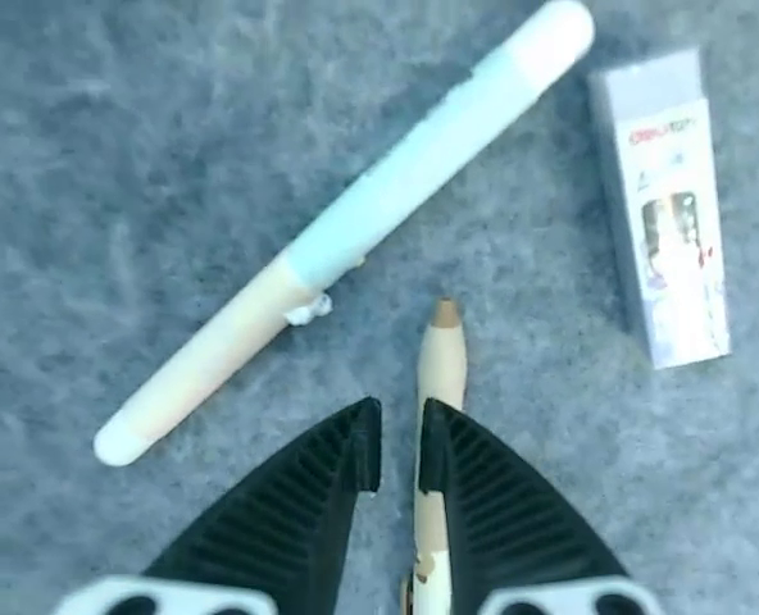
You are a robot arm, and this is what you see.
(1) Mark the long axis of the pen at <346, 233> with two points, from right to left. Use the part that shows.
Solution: <586, 7> and <102, 461>
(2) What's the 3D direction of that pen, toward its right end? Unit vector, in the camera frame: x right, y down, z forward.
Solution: x=0.71, y=-0.62, z=-0.33
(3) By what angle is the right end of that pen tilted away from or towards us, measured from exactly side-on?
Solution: towards us by 22°
